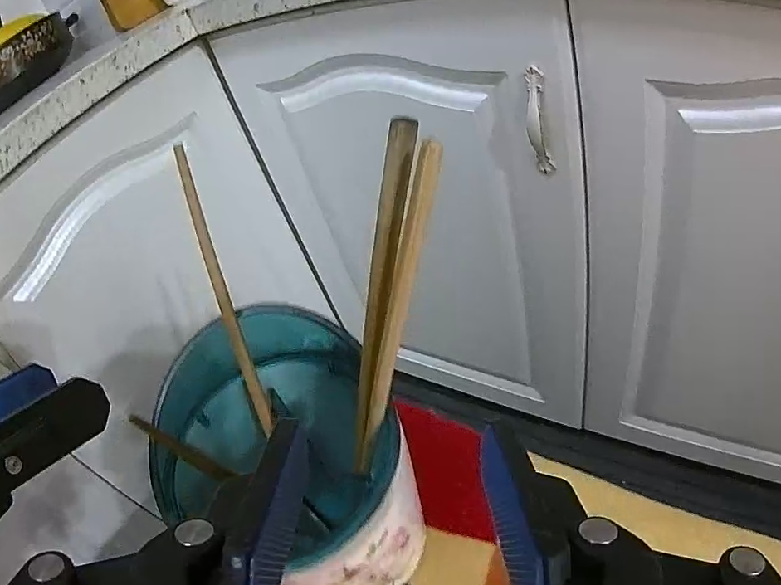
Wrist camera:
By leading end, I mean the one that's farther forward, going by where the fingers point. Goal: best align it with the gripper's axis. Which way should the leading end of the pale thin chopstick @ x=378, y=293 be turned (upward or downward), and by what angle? turn it 69 degrees upward
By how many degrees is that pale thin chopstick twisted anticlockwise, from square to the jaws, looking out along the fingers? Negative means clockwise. -8
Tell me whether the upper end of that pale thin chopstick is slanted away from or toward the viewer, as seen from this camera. toward the viewer
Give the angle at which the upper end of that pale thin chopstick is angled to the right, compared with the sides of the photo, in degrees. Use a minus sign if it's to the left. 8
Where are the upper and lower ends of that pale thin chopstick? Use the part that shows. x=405, y=117 and x=352, y=470
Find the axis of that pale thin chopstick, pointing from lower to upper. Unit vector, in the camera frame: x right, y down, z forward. [0.13, -0.82, -0.55]
